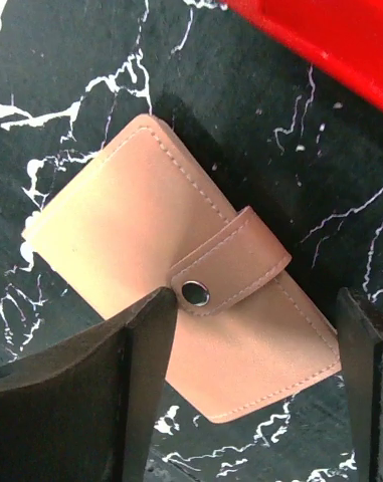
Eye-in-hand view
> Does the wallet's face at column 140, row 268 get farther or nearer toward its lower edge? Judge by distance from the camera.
farther
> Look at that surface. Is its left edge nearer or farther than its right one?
farther
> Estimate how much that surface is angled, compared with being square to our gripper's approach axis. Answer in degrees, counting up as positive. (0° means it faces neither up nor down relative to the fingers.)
22
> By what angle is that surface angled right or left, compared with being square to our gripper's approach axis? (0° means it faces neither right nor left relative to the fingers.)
13° left
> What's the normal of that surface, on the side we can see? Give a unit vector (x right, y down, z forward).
[-0.36, 0.45, -0.81]
